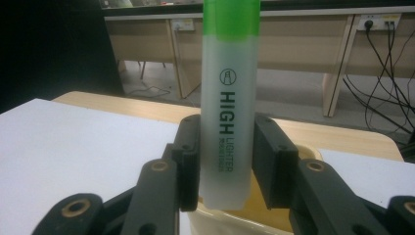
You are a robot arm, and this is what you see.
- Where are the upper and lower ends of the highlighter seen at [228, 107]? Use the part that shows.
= [234, 0] and [223, 209]
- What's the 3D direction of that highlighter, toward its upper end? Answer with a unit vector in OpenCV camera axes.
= x=0.03, y=-0.98, z=-0.21
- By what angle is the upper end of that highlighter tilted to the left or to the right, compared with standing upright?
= to the right by 4 degrees
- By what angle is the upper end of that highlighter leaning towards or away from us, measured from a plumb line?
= away from us by 21 degrees
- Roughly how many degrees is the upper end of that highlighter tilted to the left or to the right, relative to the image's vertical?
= to the right by 3 degrees
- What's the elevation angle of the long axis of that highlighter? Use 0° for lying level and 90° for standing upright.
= 69 degrees
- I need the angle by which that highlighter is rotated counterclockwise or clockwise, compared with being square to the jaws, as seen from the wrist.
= clockwise by 1 degree
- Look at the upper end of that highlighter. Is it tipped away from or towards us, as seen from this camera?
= towards us
